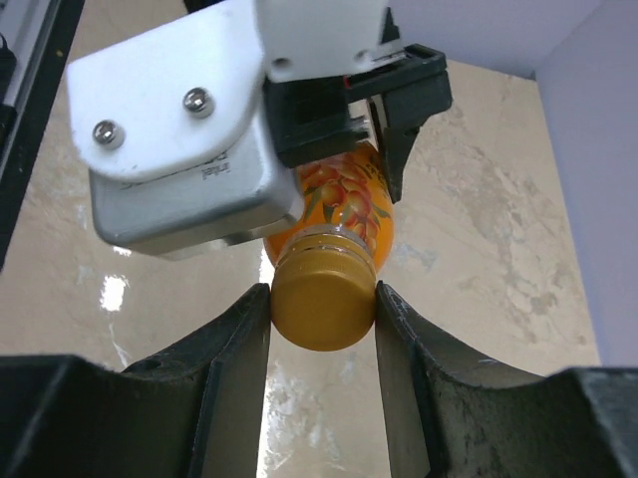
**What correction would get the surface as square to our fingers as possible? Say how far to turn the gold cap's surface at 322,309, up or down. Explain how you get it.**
Normal (right, down, forward): [-0.03, 0.38, -0.92]
Fingers: [0.01, -0.76, 0.65]
Result: turn it 27° down

